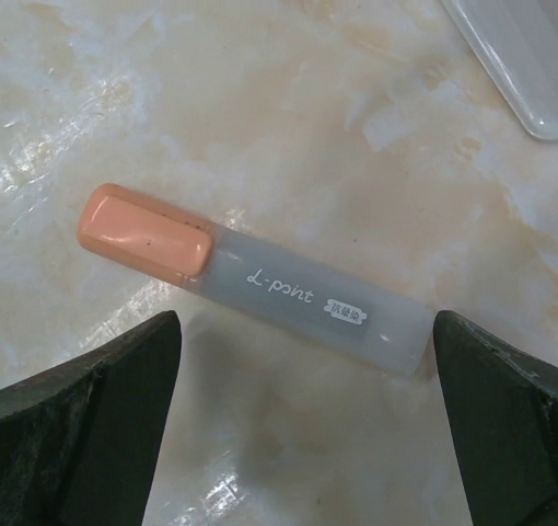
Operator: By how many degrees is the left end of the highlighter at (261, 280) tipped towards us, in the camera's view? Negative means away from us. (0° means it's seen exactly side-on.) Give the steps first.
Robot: Ends: left (84, 209); right (427, 346)
Axis, right to left (right, down, forward): x=-0.93, y=-0.37, z=0.02
Result: -3
